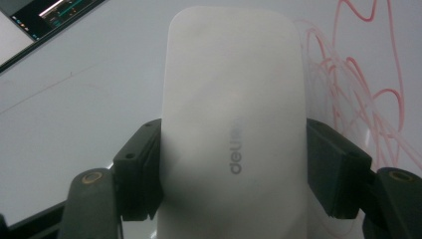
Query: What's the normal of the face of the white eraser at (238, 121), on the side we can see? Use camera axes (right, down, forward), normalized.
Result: (0.03, -0.15, -0.99)
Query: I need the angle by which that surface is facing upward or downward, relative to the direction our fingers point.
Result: up by 26 degrees
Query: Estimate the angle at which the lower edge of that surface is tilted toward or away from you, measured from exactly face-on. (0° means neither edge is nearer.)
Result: toward by 8 degrees
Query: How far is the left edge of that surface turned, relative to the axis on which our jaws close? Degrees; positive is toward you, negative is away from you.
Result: 2
